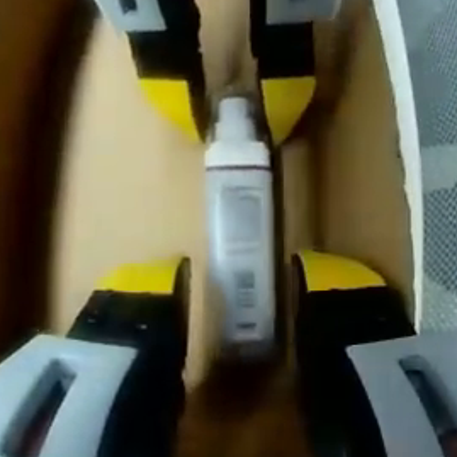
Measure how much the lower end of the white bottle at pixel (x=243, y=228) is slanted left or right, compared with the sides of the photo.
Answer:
3° right
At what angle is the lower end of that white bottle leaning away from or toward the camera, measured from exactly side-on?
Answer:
6° toward the camera
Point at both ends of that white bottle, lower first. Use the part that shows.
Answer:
(x=250, y=358) and (x=236, y=97)
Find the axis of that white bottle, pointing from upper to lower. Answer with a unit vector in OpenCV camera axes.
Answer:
x=0.04, y=1.00, z=-0.09
